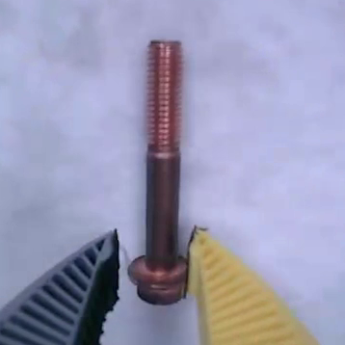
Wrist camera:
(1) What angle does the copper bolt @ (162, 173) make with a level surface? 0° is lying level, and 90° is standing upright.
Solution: 11 degrees
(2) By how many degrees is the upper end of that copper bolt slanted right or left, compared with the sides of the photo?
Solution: 1 degree right
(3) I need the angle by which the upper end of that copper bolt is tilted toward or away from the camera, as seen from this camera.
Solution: 10 degrees toward
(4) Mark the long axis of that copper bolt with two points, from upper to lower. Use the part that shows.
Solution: (165, 41) and (160, 303)
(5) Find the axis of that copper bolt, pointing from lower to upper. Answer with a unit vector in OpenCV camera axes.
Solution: [0.02, -0.99, -0.15]
